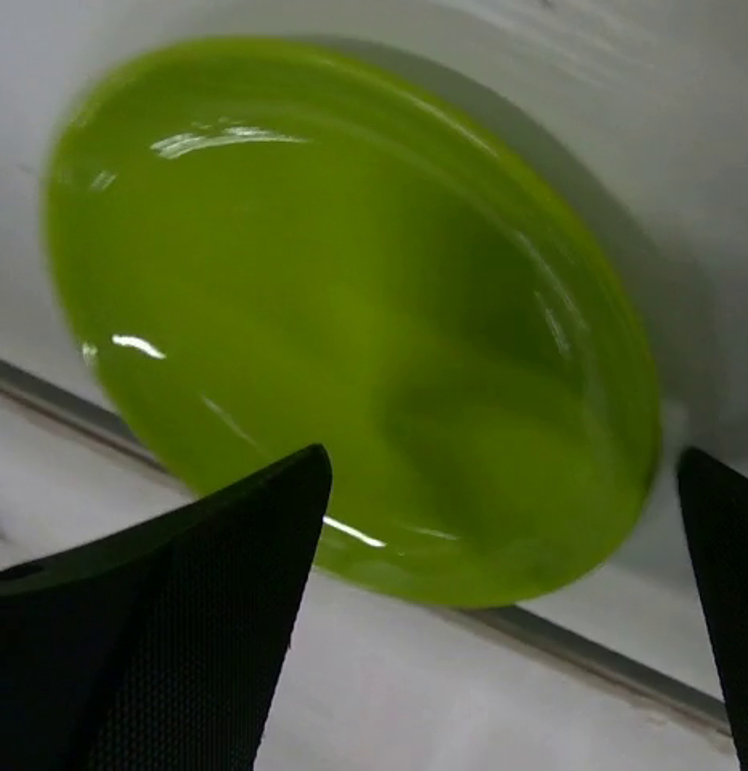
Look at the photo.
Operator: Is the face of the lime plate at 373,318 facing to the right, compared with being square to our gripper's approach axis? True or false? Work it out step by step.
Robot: Normal (right, down, forward): (-0.46, 0.57, -0.68)
Fingers: (0.16, -0.77, 0.62)
Result: false
